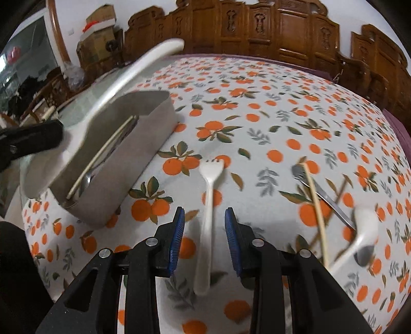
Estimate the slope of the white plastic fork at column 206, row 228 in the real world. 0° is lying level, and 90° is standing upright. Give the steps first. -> Ends: upper column 211, row 159; lower column 201, row 296
Axis, lower to upper (right, down, forward): (0.07, -0.81, 0.59)
Up: (-0.11, -0.61, -0.78)
Result: 2°
